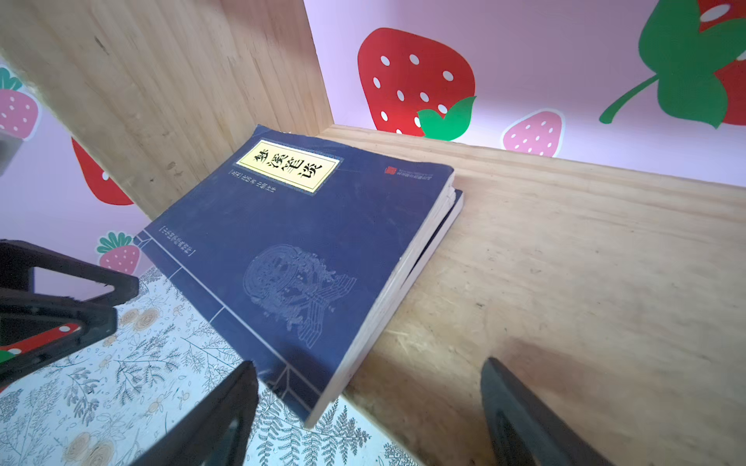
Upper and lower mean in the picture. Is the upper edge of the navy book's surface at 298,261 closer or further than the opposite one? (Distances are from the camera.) Further
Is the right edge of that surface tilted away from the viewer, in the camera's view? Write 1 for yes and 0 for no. 0
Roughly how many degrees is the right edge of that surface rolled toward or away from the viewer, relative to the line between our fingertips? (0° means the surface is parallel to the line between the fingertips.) 13° toward the viewer
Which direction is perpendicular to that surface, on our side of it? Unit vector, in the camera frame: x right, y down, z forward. [-0.21, -0.63, -0.75]
